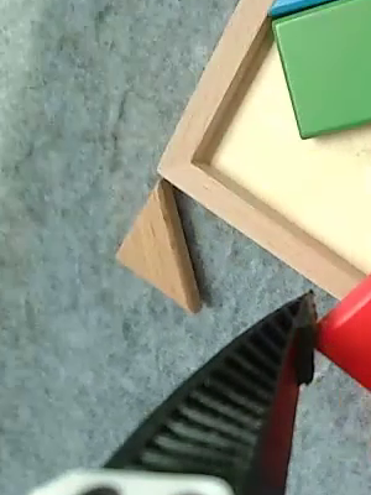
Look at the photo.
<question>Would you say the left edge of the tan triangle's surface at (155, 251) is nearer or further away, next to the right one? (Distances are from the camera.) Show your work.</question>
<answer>Normal (right, down, forward): (-0.46, 0.28, -0.84)
Result: further away</answer>
